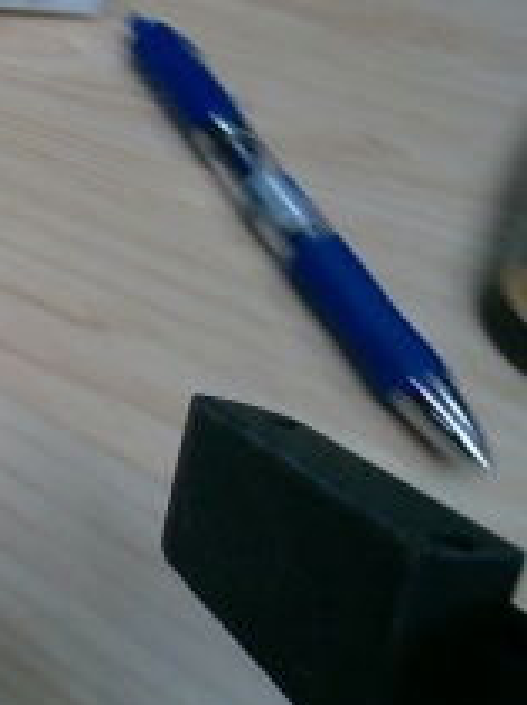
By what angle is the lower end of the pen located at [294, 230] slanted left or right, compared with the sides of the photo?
37° right
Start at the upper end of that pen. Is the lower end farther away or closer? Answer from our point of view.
closer
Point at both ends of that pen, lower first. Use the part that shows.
[475, 469] and [132, 15]
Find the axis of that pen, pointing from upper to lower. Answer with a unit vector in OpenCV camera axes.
x=0.44, y=0.80, z=-0.42
